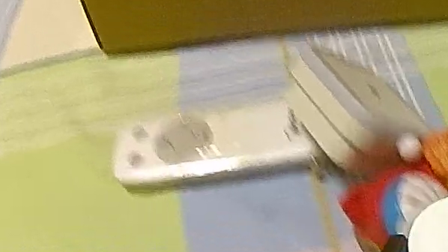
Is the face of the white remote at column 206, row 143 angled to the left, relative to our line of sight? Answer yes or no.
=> yes
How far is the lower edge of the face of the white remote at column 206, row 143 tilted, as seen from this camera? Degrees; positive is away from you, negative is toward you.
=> -38
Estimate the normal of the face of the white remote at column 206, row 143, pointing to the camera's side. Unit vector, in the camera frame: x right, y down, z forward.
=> [-0.22, -0.63, -0.75]
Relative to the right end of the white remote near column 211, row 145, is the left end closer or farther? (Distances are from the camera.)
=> farther
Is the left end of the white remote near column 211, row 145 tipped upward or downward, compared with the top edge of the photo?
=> down
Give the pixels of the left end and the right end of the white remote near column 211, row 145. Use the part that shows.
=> column 112, row 162 and column 311, row 129
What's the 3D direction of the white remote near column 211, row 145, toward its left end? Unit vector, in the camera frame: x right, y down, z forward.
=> [-0.98, 0.16, 0.15]
